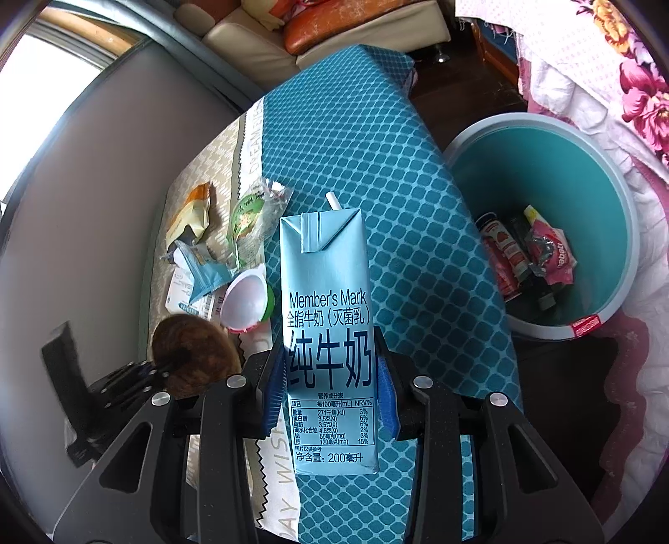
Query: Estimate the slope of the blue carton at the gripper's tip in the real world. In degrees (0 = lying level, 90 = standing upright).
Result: 4 degrees
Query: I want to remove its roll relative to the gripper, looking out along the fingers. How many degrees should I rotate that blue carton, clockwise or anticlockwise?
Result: turn it clockwise by 4 degrees
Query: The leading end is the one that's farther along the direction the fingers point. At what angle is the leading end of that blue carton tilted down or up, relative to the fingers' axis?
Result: up by 60 degrees
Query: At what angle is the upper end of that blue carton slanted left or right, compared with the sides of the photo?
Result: left by 3 degrees
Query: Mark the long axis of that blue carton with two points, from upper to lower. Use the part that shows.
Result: column 321, row 210 and column 337, row 476
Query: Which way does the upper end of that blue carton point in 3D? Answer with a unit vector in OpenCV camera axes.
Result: [-0.06, -0.97, 0.25]
